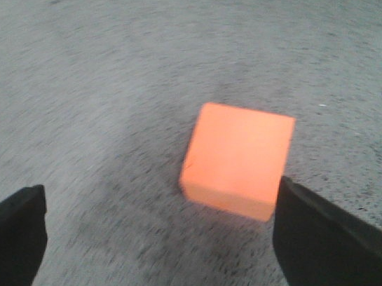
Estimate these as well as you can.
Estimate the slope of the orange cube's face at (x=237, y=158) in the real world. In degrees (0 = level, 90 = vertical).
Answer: 1 degree
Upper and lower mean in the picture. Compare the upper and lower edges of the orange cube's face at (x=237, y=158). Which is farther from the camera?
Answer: Upper
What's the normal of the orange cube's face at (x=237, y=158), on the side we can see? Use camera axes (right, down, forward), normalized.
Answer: (-0.13, -0.39, -0.91)
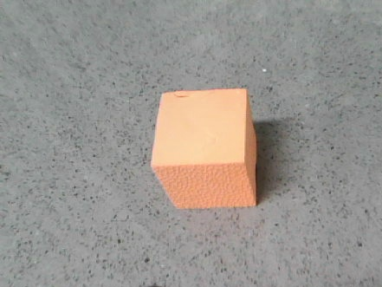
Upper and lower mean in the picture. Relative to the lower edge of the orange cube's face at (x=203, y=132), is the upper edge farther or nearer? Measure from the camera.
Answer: Farther
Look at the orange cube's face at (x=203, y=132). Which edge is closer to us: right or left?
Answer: Right
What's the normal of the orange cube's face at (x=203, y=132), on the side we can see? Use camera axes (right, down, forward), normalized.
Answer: (-0.22, -0.60, -0.77)
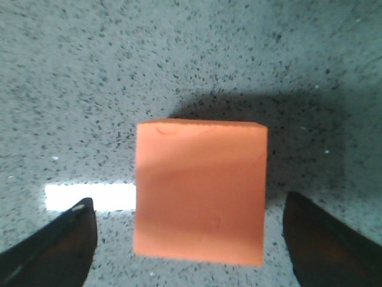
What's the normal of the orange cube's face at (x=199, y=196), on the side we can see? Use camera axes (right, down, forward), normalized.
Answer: (-0.10, 0.03, -0.99)
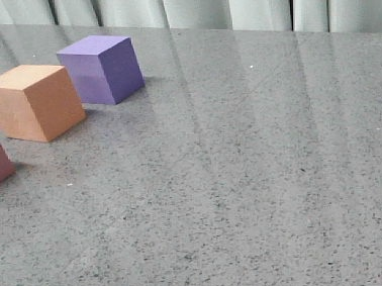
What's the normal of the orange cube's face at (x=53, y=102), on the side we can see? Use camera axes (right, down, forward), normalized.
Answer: (0.80, 0.09, -0.59)
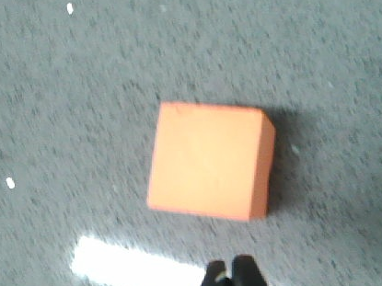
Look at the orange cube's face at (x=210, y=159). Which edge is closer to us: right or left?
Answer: Right
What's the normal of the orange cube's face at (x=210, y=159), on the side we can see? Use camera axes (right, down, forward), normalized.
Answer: (-0.29, -0.17, -0.94)
